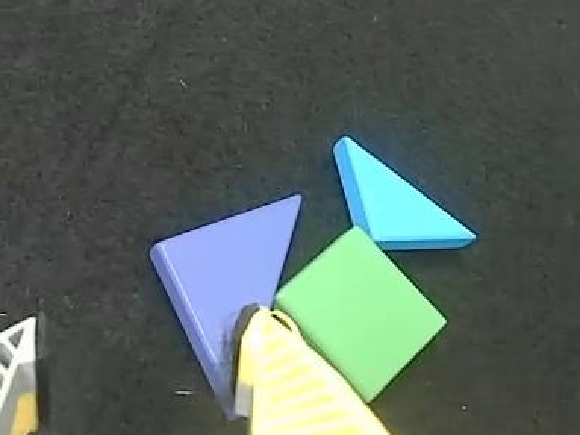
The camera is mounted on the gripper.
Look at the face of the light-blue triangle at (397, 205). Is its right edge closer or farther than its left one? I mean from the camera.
farther

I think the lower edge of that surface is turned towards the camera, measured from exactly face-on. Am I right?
yes

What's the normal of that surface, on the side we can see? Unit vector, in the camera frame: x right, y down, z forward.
(0.41, -0.38, -0.83)

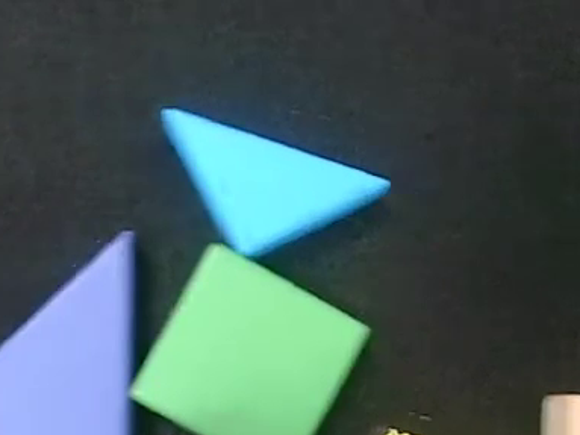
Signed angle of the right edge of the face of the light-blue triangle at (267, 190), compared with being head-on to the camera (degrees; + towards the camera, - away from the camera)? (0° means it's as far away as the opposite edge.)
-6

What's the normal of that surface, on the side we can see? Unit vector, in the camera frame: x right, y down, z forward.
(0.13, -0.26, -0.96)

